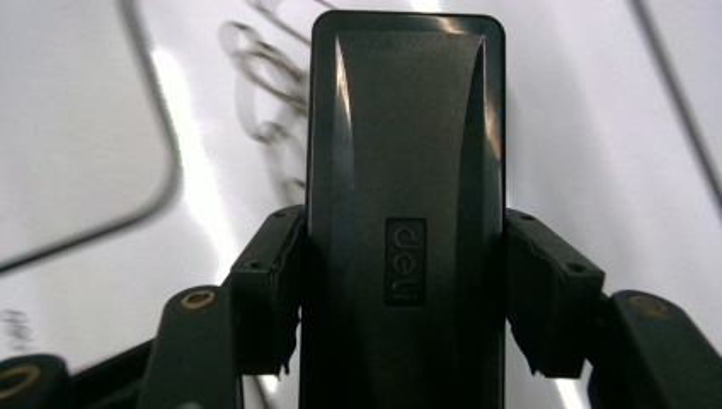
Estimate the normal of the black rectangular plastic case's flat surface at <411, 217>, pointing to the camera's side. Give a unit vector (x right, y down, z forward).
x=-0.02, y=-0.07, z=-1.00
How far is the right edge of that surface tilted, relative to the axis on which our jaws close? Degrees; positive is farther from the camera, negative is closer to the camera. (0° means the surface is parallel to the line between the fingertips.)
-2
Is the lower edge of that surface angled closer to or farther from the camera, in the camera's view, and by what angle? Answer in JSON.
{"direction": "closer", "degrees": 2}
